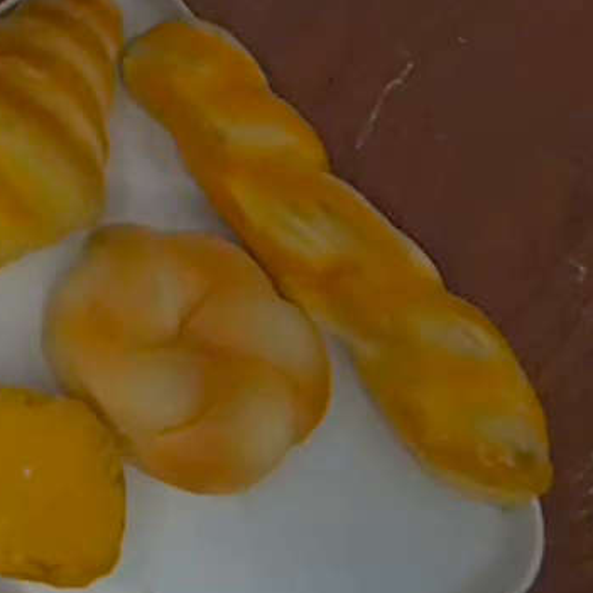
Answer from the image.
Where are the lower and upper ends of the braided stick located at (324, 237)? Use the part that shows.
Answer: (546, 494) and (146, 31)
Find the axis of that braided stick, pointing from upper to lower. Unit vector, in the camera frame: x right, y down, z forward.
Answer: x=0.58, y=0.76, z=0.28
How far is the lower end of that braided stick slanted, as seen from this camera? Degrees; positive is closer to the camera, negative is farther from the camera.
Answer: -16
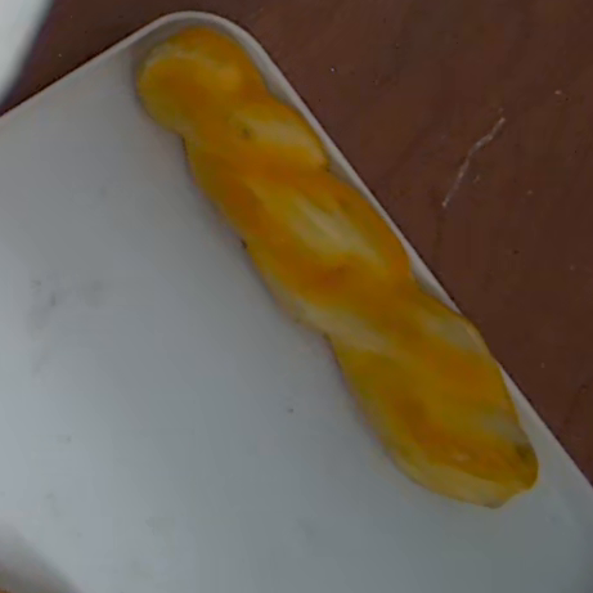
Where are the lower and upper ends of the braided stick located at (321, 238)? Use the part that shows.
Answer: (514, 502) and (172, 33)
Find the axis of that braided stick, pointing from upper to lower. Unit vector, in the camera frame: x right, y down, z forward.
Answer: x=0.47, y=0.84, z=0.26
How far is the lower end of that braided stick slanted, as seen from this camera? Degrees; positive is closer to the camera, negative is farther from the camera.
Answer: -14
